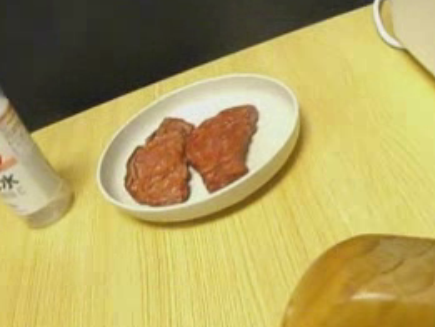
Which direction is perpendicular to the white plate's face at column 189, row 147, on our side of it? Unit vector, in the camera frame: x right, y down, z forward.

x=-0.36, y=-0.72, z=-0.60

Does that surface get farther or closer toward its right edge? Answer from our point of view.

Closer

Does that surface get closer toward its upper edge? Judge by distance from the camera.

No

